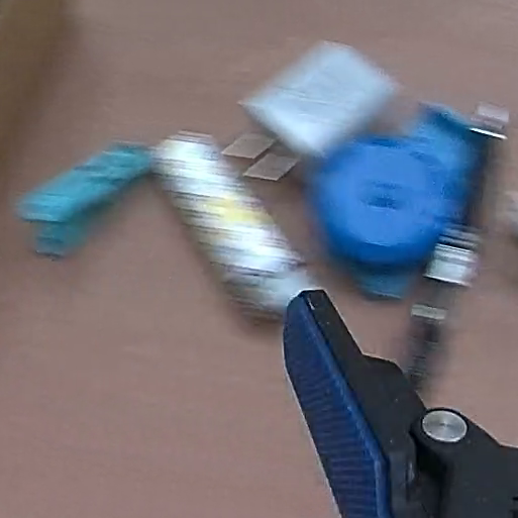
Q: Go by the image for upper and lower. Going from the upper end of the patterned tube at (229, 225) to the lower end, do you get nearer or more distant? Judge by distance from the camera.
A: Nearer.
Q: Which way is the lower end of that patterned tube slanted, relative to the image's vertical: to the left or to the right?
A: Right.
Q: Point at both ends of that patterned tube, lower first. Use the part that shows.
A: (288, 314) and (169, 135)
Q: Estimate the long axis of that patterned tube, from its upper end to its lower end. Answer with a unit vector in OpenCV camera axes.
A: x=0.52, y=0.78, z=-0.35
